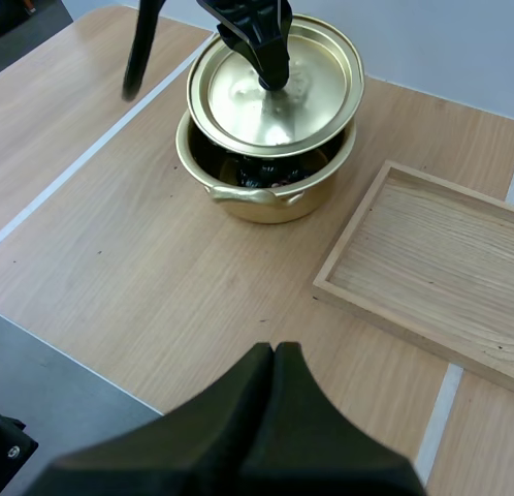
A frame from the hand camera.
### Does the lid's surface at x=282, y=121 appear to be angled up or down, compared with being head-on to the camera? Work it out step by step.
Normal (right, down, forward): (-0.22, -0.30, -0.93)
Result: up

